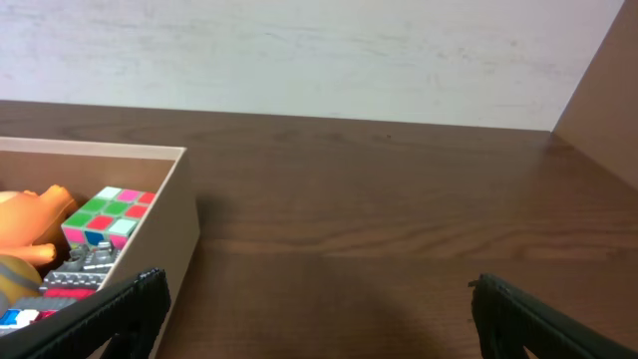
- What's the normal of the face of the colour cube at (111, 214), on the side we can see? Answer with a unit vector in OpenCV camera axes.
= [0.08, -0.83, -0.55]
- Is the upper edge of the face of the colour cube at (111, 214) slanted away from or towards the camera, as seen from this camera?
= Away
